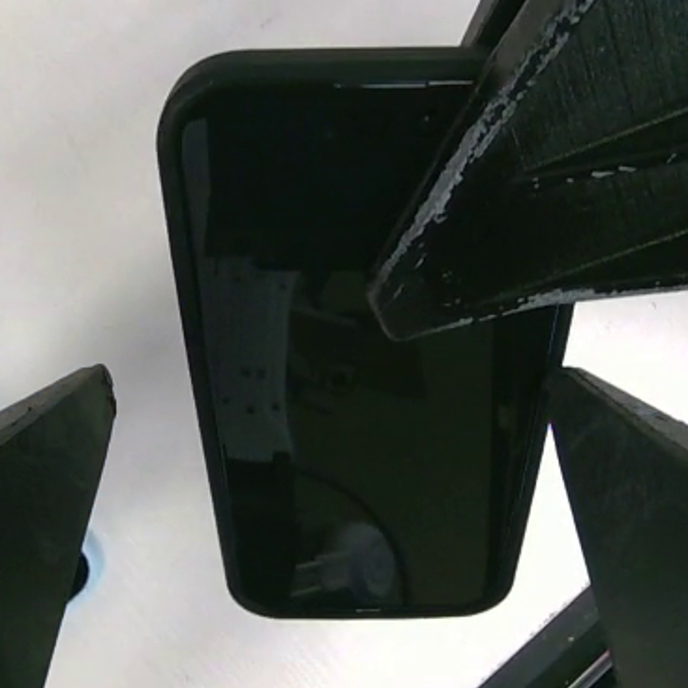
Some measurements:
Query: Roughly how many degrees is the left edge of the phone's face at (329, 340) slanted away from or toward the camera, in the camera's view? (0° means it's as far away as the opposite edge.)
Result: away from the camera by 1°
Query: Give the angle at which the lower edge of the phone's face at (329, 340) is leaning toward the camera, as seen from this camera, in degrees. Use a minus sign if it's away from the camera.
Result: -36
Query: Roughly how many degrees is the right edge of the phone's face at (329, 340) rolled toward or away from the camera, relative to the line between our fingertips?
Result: 0°
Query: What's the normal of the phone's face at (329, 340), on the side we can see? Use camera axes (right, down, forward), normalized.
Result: (0.01, 0.59, -0.81)
